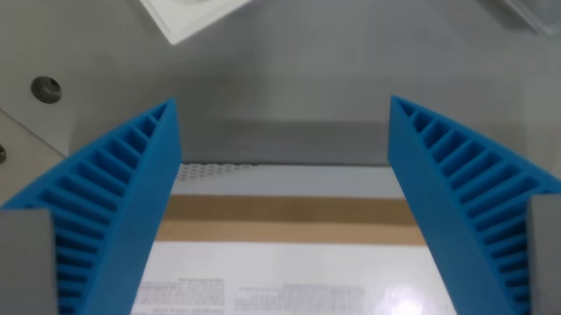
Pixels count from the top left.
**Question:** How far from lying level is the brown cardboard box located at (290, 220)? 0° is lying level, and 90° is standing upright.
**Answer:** 0°

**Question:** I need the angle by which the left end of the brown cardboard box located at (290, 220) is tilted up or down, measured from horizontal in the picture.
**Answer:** 1° up

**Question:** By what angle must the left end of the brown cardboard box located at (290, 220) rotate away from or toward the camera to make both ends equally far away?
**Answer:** turn it 2° away from the camera

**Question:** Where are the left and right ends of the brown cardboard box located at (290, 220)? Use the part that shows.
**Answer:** (158, 217) and (423, 223)

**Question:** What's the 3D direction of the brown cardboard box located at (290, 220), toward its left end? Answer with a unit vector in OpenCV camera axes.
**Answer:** x=-1.00, y=-0.02, z=-0.01

